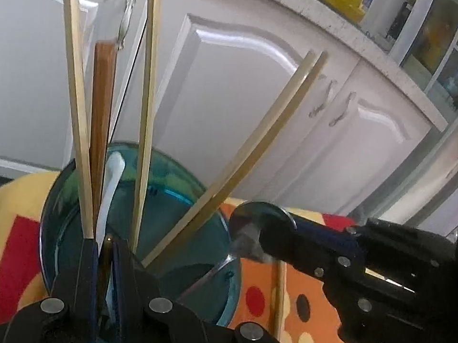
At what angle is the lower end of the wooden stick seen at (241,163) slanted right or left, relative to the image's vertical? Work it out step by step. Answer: Ends: lower (147,269); upper (322,49)
Result: 39° left
